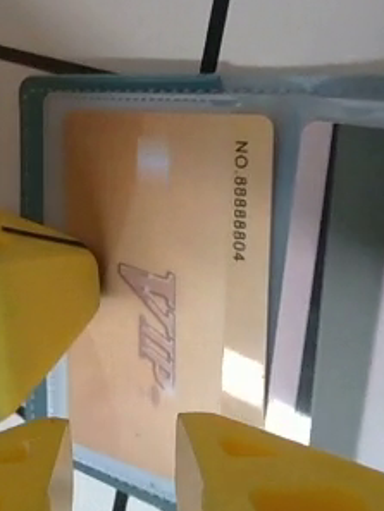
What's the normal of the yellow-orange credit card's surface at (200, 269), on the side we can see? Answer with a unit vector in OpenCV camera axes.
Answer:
(-0.49, 0.16, -0.86)
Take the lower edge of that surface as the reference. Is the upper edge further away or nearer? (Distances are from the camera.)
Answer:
Nearer
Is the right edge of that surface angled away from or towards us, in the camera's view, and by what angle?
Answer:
Towards by 29 deg
